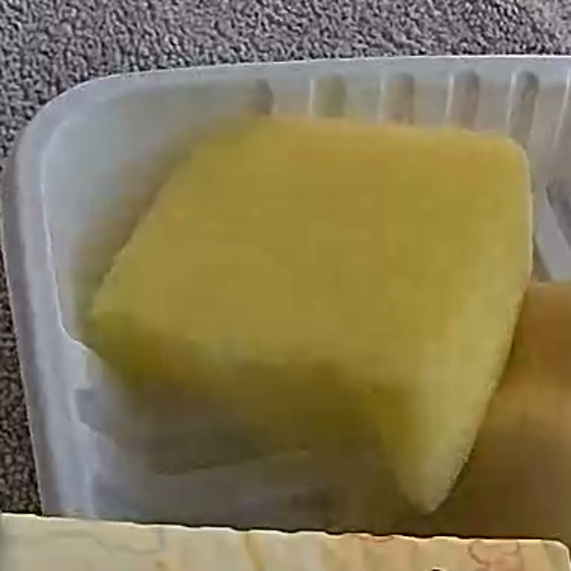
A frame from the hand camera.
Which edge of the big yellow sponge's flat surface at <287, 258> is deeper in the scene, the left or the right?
Left.
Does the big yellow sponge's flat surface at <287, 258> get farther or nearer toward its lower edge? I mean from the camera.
Nearer.
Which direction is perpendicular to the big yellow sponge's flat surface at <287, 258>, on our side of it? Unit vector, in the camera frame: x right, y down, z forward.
[-0.25, -0.66, -0.71]
